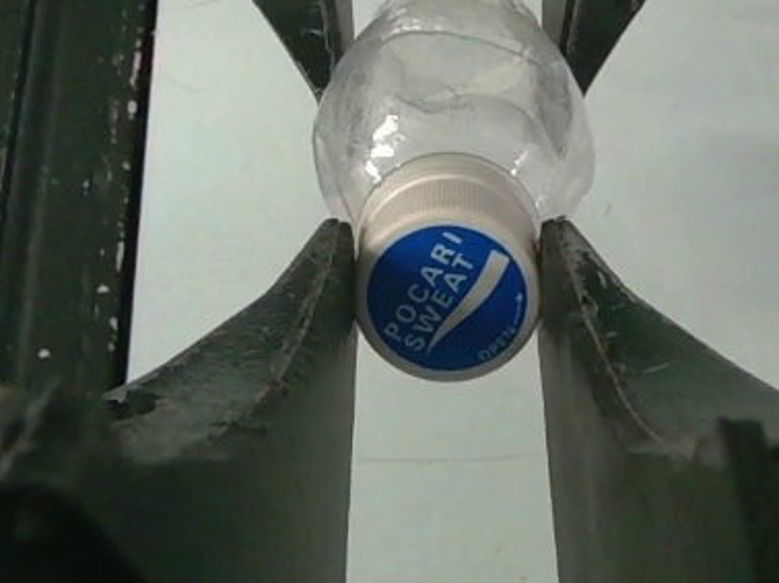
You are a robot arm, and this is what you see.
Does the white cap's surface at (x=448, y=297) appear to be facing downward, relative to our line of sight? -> yes
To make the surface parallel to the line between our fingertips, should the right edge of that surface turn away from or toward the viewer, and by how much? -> turn it toward the viewer by 3 deg
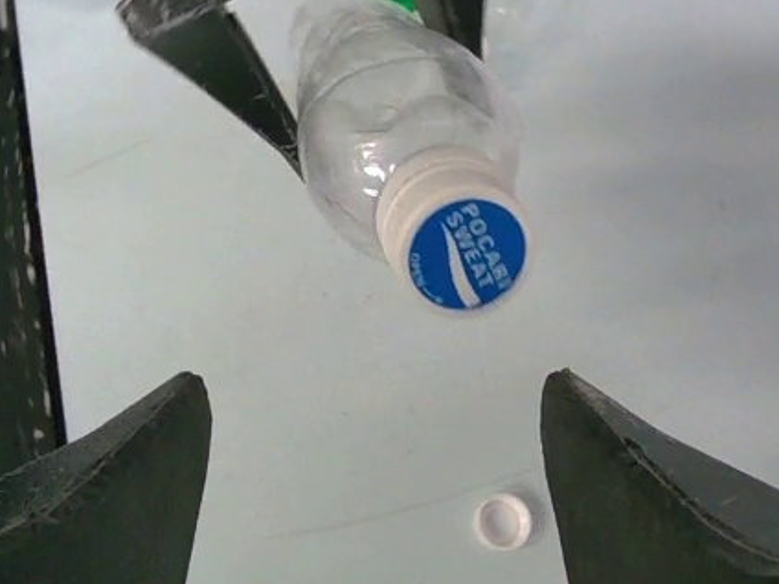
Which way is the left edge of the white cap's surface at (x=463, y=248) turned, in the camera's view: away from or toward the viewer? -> toward
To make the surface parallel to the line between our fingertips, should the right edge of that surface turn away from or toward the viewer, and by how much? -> turn it toward the viewer by 6 deg
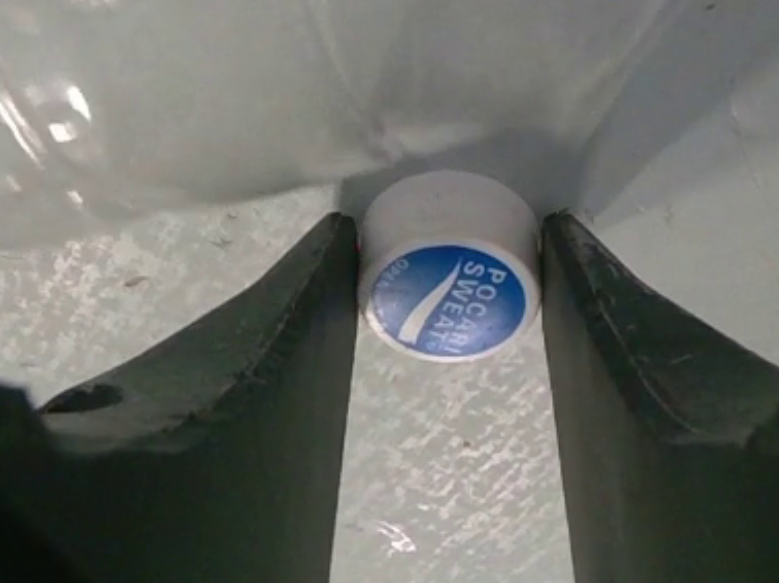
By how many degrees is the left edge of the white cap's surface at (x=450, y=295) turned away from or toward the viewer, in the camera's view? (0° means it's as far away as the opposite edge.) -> 0 deg
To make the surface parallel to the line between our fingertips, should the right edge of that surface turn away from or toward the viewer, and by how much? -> turn it toward the viewer by 1 deg
